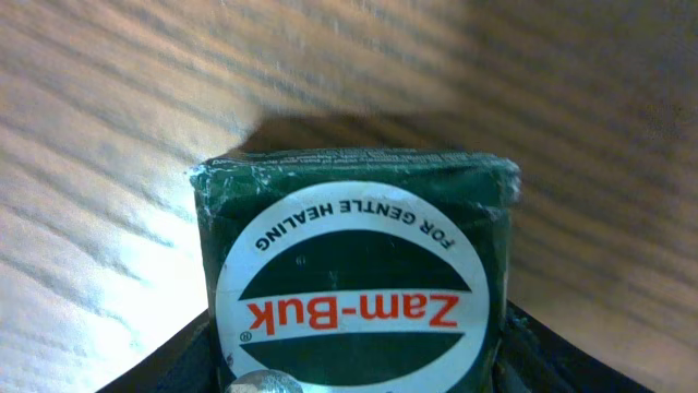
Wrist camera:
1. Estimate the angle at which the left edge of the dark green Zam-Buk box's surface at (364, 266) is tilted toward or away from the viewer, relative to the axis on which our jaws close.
Toward by 2 degrees.
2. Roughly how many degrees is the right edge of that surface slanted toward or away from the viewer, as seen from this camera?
Away by 5 degrees.
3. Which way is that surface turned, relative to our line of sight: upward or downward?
Down.
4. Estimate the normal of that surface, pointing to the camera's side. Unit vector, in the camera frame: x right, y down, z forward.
(0.04, 0.12, -0.99)
